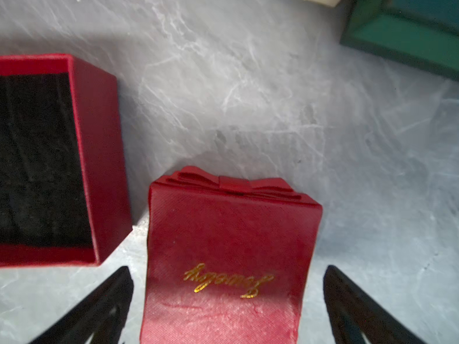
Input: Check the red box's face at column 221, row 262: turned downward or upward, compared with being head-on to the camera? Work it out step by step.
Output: Normal (right, down, forward): [0.02, 0.18, -0.98]
Result: down
